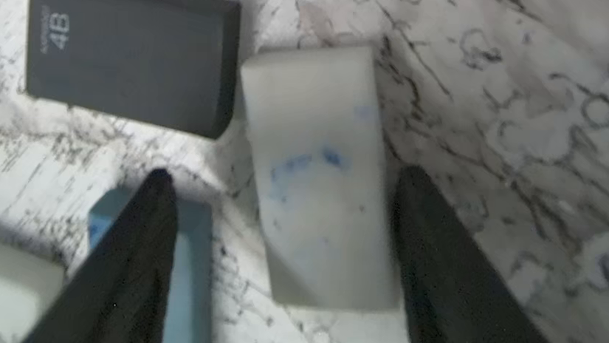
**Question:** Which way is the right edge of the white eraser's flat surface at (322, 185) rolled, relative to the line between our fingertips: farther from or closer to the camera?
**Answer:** closer to the camera

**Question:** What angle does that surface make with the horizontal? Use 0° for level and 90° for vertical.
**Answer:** 1 degree

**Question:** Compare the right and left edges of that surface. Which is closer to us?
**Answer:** the right edge

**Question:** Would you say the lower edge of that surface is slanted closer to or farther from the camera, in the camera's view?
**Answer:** farther from the camera

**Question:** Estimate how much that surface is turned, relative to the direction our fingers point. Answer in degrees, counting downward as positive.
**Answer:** -24

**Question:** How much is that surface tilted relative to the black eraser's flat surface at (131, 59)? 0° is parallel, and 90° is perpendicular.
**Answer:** 2 degrees

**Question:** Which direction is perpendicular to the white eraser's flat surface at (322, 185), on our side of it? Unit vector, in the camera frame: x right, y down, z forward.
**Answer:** [-0.22, 0.45, -0.87]

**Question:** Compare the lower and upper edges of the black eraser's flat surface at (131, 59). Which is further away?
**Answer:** the lower edge

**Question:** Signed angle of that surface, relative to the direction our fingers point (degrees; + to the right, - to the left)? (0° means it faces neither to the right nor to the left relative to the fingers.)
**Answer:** -13

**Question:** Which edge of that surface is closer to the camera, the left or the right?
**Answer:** the right edge

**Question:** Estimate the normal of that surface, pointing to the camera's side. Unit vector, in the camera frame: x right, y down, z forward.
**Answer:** [-0.19, 0.48, -0.86]

